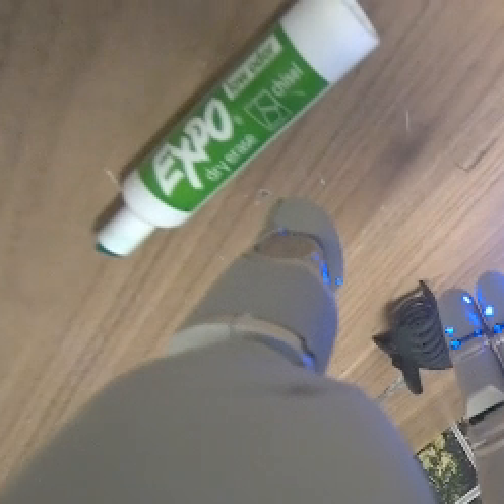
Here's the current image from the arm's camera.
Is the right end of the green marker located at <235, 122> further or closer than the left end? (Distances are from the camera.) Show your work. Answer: Ends: right <358, 6>; left <99, 249>
Axis, left to right (right, down, forward): (0.58, -0.54, -0.61)
Result: Closer.
